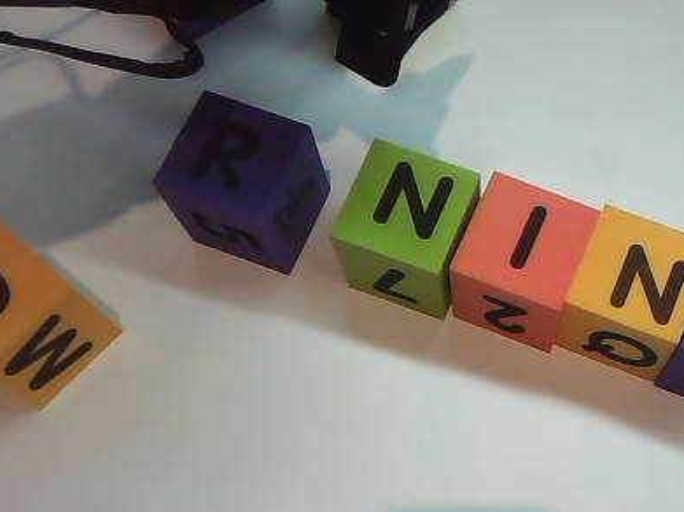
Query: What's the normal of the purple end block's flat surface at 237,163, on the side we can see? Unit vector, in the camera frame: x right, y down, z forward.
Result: x=-0.15, y=-0.44, z=-0.88
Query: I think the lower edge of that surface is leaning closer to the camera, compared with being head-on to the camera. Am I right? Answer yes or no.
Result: yes
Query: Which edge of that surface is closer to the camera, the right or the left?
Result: right
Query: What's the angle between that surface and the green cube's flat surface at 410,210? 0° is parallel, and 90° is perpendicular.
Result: 1 deg
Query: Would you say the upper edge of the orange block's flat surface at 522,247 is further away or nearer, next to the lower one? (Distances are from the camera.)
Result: further away
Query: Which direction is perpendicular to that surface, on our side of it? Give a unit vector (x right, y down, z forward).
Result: x=-0.14, y=-0.44, z=-0.89
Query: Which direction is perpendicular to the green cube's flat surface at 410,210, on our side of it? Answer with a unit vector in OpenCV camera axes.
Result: x=-0.15, y=-0.46, z=-0.88
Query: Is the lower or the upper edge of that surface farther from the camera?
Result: upper
